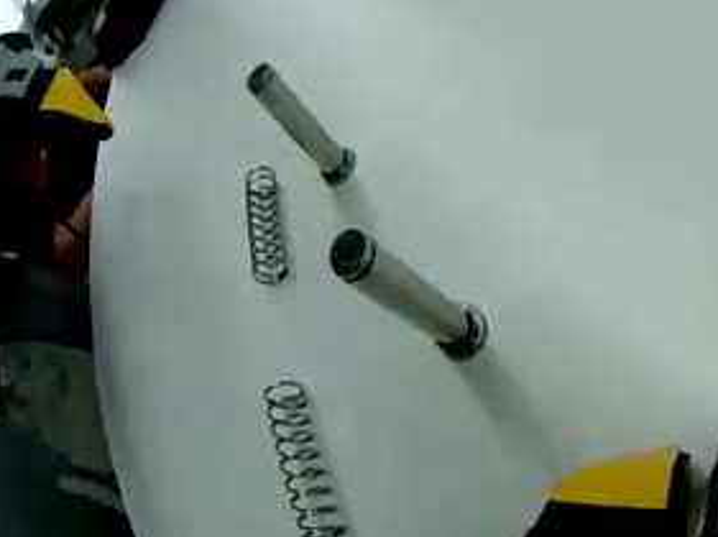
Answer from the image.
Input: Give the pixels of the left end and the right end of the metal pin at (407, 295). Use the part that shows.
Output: (334, 241) and (483, 344)
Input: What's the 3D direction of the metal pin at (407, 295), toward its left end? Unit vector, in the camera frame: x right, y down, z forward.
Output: (-0.58, -0.37, -0.72)
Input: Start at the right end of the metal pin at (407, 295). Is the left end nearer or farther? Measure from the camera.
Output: nearer
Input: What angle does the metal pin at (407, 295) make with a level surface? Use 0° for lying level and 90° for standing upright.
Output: 89°
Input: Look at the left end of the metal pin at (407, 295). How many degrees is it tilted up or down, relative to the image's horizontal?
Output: 35° up
